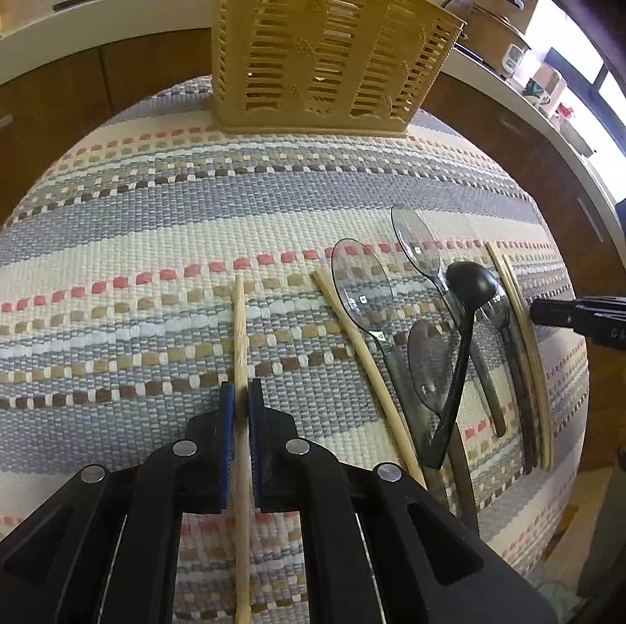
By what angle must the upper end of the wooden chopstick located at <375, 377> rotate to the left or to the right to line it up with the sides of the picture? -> turn it 26° right
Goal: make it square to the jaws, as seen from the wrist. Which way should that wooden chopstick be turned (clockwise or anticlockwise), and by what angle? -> turn it 29° clockwise
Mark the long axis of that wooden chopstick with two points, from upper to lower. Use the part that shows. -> <316, 269> and <422, 489>
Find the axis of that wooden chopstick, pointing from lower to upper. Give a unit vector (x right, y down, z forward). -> [-0.47, -0.86, 0.20]
